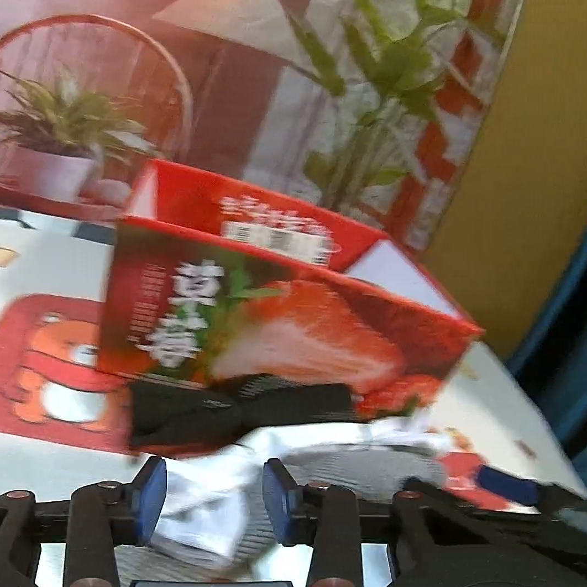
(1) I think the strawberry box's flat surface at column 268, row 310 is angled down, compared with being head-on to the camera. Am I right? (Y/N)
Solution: Y
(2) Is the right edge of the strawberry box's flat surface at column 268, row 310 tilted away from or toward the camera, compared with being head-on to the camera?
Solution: away from the camera
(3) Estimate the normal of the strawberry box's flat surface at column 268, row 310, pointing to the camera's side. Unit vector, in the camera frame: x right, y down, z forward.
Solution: (0.19, 0.46, -0.87)
